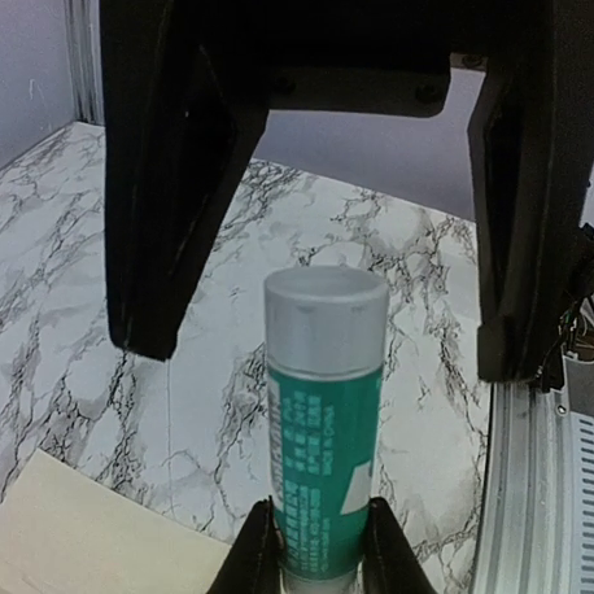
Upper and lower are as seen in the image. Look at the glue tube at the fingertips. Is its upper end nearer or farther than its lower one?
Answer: nearer
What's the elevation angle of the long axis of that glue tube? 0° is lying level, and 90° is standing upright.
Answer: 60°
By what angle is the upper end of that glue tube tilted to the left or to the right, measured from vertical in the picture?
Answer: to the right by 1°
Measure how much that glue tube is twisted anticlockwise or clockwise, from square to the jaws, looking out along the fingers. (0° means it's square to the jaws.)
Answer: clockwise by 1°
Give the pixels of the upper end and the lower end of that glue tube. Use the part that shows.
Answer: (325, 266) and (320, 591)
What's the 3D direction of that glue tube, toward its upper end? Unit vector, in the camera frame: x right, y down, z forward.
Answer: (-0.01, -0.95, -0.30)
